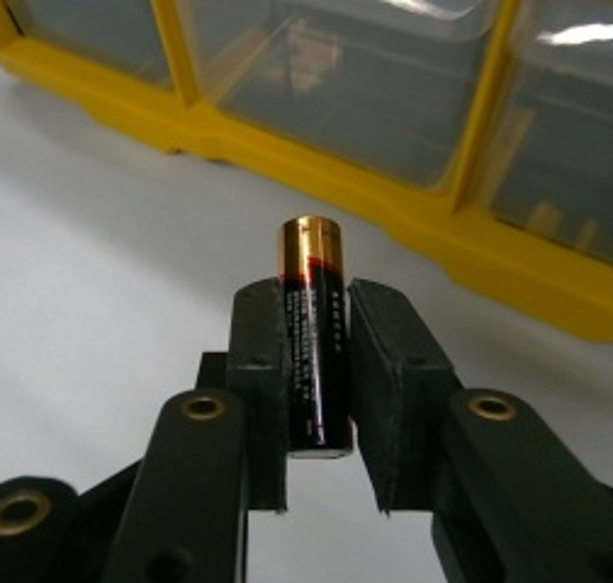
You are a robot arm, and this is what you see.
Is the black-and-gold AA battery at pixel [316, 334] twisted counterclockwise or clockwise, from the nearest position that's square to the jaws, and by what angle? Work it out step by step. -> Ends: upper [309, 216]; lower [324, 456]
Axis, lower to upper (right, down, forward): [-0.05, -0.93, 0.37]
Fingers: [-0.07, -0.31, 0.95]
Result: Counterclockwise by 2 deg
